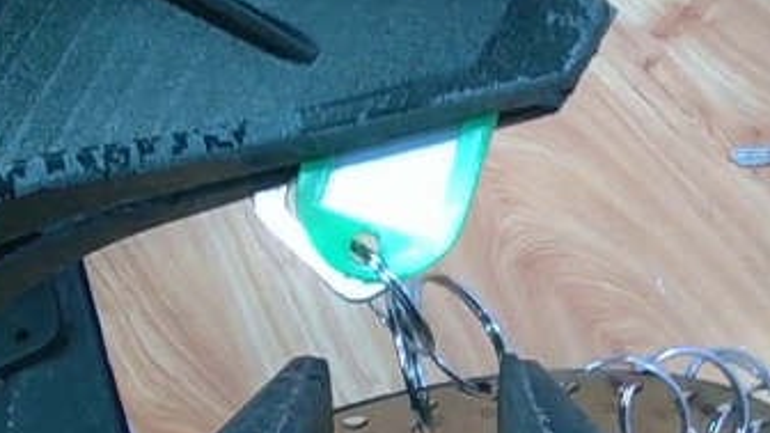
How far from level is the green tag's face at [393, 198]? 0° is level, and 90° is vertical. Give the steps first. Normal (right, down, forward): (-0.05, -0.06, -1.00)
Up: (-0.21, -0.63, -0.75)
Result: 38 deg
